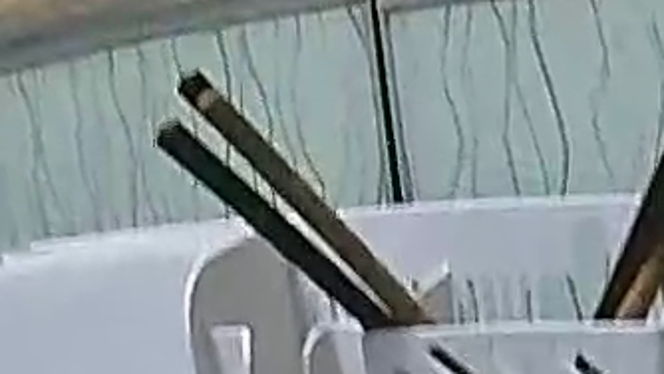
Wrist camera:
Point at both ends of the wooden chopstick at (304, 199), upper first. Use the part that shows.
(183, 76) and (423, 325)
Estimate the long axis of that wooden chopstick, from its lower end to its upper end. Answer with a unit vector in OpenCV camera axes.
x=-0.63, y=-0.69, z=-0.36
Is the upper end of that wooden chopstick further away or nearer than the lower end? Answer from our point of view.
nearer
